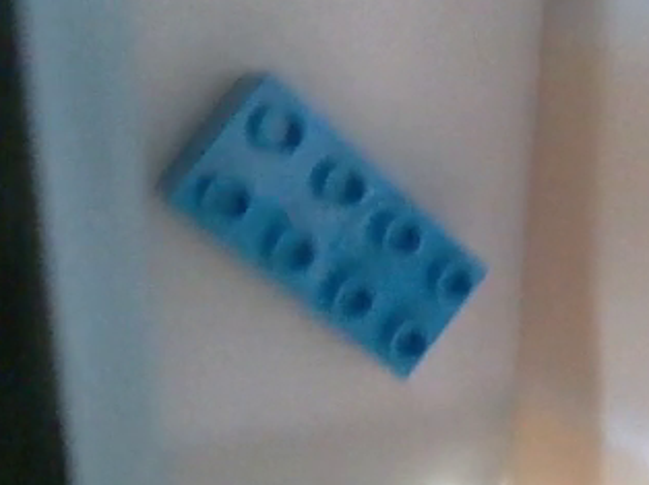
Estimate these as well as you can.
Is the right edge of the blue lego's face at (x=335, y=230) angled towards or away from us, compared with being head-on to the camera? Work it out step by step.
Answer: Normal (right, down, forward): x=0.33, y=0.11, z=-0.94
Result: Away
